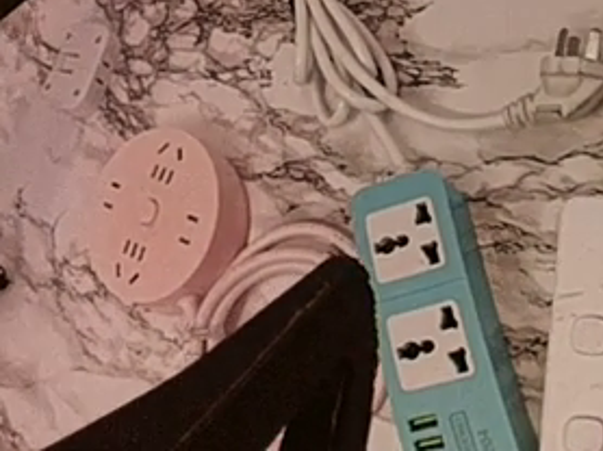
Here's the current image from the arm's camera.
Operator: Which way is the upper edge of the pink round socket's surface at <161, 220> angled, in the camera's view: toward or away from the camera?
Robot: away
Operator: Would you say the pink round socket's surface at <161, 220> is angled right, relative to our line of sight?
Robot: no
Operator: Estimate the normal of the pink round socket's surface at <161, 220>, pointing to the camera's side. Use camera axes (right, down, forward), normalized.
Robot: (-0.51, -0.27, -0.82)
